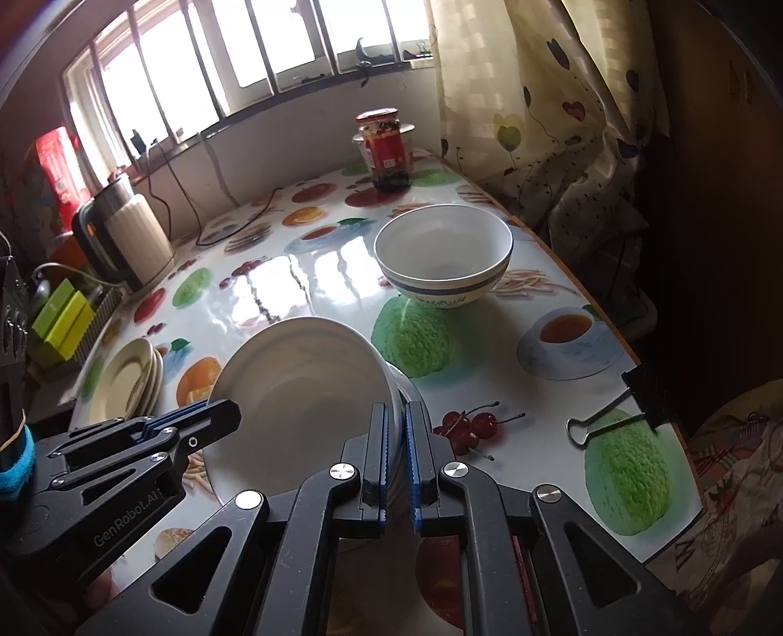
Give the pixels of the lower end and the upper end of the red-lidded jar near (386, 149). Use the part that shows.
(395, 190) and (376, 109)
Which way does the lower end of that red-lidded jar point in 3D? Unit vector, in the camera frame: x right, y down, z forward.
x=0.20, y=0.69, z=0.70
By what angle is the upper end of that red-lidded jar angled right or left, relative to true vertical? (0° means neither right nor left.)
0°
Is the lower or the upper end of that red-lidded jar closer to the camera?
upper
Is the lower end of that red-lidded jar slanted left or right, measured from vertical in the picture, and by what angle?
13° right
